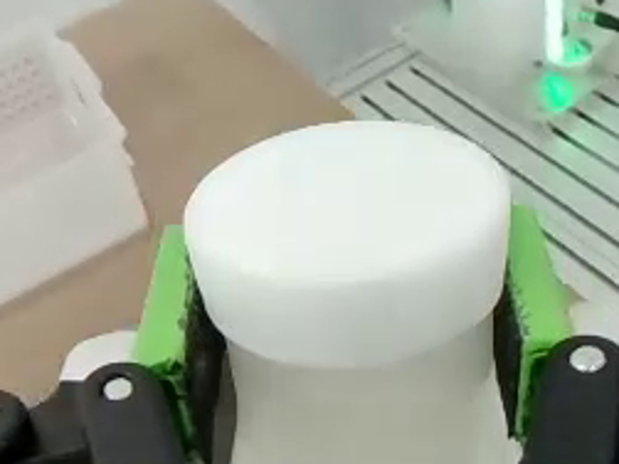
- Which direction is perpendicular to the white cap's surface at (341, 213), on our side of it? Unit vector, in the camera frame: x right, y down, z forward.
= [-0.08, -0.78, -0.62]
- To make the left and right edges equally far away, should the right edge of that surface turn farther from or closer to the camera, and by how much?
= Turn it 6° farther from the camera.
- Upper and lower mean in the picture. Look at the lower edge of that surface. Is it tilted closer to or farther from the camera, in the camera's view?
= Closer to the camera.
